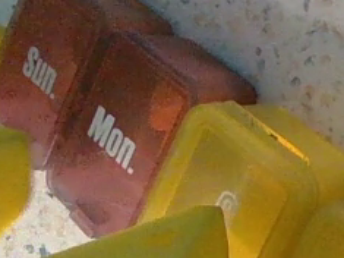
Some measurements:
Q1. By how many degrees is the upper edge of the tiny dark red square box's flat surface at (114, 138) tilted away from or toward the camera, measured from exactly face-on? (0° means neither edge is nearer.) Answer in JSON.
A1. {"direction": "toward", "degrees": 5}

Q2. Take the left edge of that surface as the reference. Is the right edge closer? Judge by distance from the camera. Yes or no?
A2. yes

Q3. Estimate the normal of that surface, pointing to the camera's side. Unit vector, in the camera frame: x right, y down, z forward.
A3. [-0.71, 0.05, -0.71]

